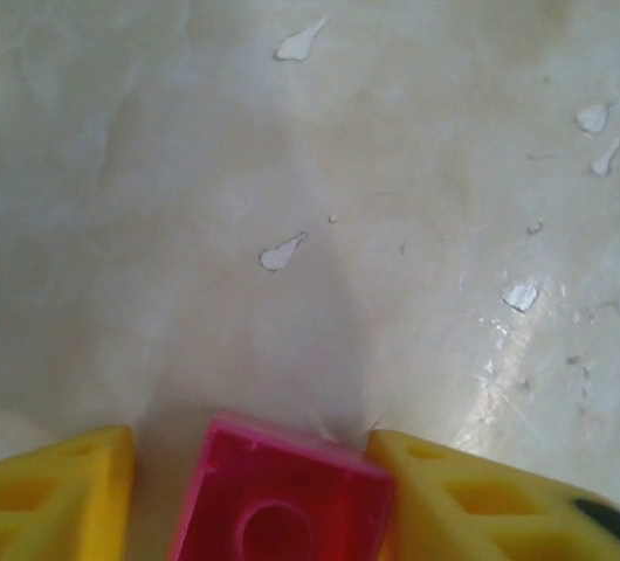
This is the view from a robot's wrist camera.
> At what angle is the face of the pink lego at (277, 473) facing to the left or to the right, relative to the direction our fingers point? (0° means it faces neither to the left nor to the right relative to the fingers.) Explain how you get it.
Normal (right, down, forward): (0.08, -0.10, -0.99)
Fingers: (-0.12, -0.43, 0.89)
Result: left by 3°
